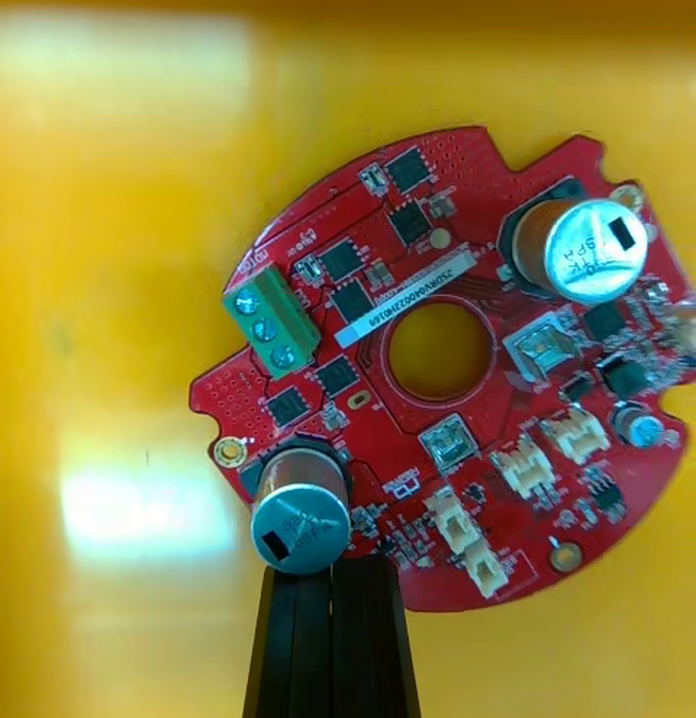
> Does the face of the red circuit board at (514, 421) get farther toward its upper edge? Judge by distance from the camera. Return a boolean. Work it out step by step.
Normal (right, down, forward): [0.04, 0.31, -0.95]
Result: false
